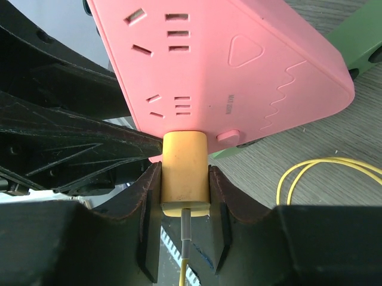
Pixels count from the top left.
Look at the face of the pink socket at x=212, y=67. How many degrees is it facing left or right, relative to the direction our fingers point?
right by 1 deg
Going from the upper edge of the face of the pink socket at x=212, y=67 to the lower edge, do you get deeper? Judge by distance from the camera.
yes
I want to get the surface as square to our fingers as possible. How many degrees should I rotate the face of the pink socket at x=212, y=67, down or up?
turn it up by 10 deg
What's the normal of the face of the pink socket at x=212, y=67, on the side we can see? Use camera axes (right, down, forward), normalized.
(0.00, 0.87, -0.50)
